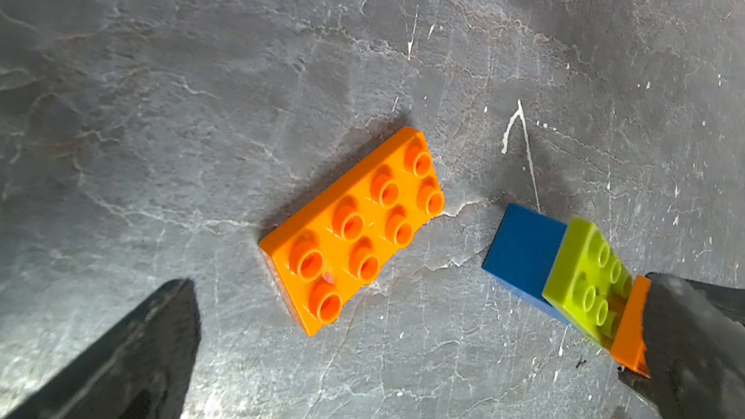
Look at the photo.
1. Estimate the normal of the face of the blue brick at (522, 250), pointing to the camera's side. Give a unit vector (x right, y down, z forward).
x=-0.57, y=-0.31, z=-0.76
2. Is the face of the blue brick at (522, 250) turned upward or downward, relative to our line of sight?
Up.
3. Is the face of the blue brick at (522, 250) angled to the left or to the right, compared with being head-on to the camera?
Left.
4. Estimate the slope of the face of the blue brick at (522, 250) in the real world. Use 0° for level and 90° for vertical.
83 degrees.
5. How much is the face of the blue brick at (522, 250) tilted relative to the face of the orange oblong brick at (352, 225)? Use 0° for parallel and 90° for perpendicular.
79 degrees.
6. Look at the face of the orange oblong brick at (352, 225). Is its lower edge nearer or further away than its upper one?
Further away.
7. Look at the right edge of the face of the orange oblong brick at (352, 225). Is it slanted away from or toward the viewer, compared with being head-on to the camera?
Away.
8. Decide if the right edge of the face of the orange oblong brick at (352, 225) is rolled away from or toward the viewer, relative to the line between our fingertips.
Away.
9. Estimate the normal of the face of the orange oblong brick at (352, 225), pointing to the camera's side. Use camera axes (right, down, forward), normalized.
x=0.57, y=0.25, z=-0.78
